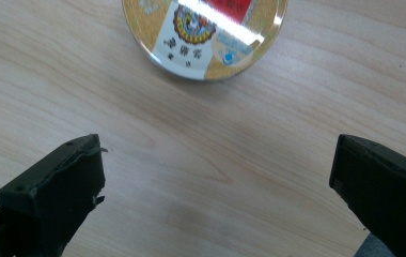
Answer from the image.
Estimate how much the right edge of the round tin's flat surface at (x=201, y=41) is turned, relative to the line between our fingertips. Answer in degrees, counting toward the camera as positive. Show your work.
Normal (right, down, forward): (0.07, 0.22, -0.97)
Line between the fingertips: (1.00, 0.01, 0.03)
Result: -2
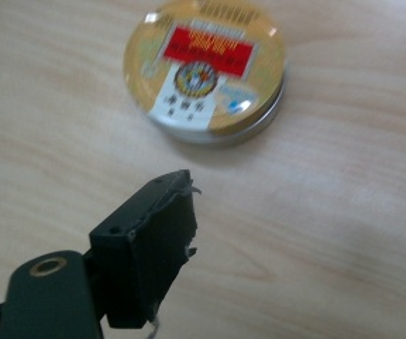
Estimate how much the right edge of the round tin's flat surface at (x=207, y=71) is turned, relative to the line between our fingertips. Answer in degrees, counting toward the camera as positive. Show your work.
Normal (right, down, forward): (-0.23, -0.28, -0.93)
Line between the fingertips: (0.96, 0.01, -0.27)
Result: -1
